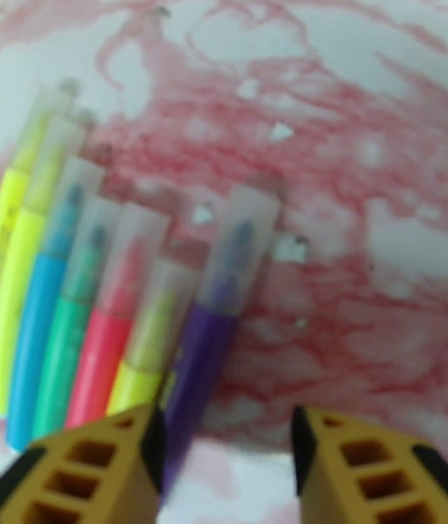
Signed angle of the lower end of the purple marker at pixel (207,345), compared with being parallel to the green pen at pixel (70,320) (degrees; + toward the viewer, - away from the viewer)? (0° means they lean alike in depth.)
2
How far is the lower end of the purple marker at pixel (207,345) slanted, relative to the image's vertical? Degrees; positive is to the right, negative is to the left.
-18
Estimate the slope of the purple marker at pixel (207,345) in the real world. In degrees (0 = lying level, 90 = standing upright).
5 degrees.
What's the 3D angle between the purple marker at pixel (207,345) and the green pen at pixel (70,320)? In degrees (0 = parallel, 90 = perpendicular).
3 degrees.
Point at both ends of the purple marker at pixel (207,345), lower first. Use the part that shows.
(158,495) and (257,189)
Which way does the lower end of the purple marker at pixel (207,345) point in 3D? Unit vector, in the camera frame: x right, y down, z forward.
[-0.31, 0.95, -0.01]
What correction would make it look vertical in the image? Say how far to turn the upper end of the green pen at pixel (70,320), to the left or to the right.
Turn it to the left by 14 degrees.
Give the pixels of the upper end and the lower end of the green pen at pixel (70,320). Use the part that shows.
(107,198) and (47,442)
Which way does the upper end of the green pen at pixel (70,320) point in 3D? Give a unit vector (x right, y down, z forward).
[0.33, -0.94, -0.03]
